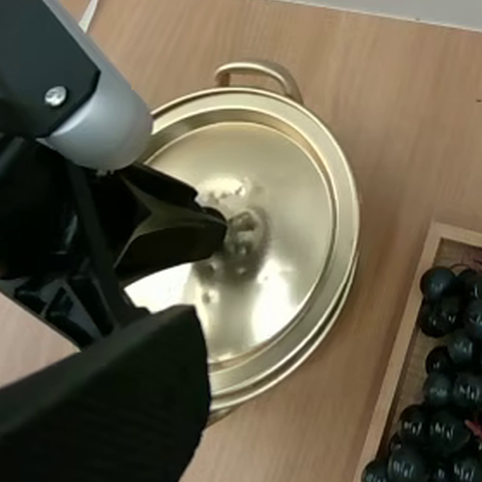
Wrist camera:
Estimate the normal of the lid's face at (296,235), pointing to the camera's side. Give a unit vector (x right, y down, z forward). (-0.42, -0.26, -0.87)
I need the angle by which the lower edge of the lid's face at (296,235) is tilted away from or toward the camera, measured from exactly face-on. toward the camera by 16 degrees
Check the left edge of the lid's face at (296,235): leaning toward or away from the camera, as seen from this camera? away from the camera
